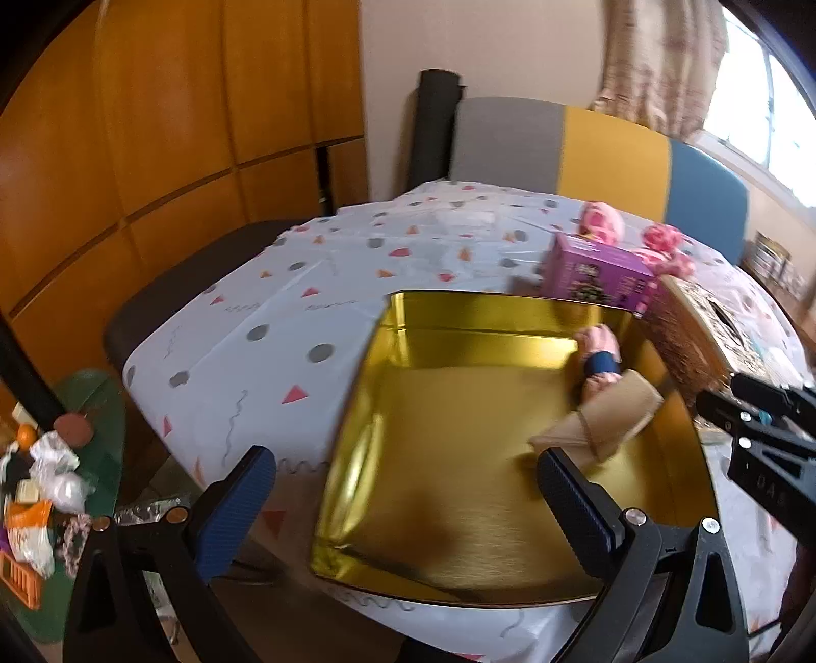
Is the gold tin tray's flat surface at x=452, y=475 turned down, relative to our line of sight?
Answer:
no
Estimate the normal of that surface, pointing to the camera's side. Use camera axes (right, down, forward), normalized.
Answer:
(-0.03, -0.78, -0.63)
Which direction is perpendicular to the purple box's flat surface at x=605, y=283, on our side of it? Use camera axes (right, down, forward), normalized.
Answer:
(-0.23, 0.57, -0.79)
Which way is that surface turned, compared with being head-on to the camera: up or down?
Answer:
down
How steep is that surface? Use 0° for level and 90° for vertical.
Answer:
86°
